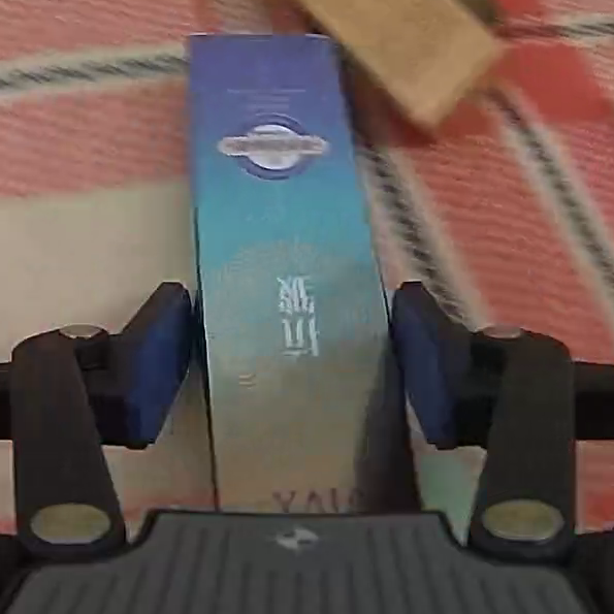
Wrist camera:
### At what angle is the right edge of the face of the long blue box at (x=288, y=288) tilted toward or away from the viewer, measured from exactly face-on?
5 deg away.

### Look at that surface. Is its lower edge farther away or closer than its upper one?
Closer.

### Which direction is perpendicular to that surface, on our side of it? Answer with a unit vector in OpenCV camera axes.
x=0.09, y=-0.45, z=-0.89

